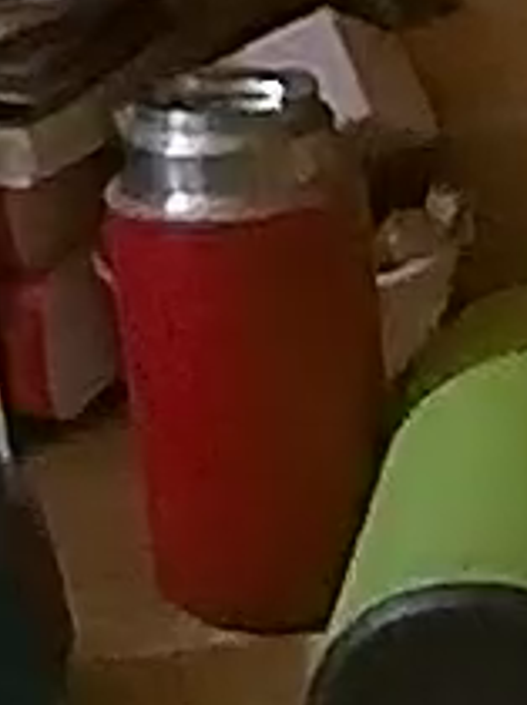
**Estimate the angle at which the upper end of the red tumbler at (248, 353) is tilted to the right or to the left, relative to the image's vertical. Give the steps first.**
Ends: upper (229, 72); lower (268, 632)
Result: to the left by 4 deg

